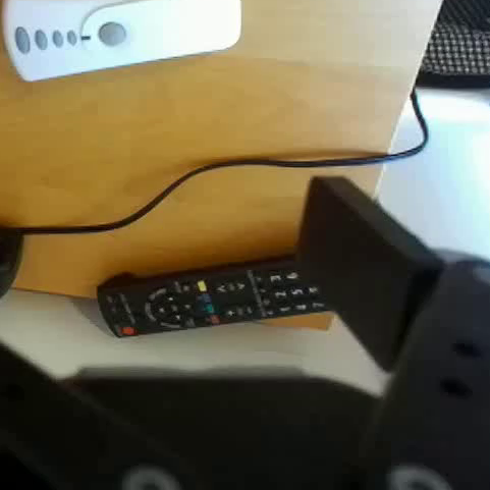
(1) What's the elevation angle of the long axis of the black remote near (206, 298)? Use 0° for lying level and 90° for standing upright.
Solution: 2°.
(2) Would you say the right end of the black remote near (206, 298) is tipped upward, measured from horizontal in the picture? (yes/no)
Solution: Yes.
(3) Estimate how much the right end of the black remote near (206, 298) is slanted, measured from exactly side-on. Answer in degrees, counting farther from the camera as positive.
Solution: -7
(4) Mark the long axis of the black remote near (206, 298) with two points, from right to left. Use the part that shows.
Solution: (322, 280) and (99, 314)
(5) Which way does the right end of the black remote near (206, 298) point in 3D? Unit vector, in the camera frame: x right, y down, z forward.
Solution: [0.98, -0.21, -0.06]
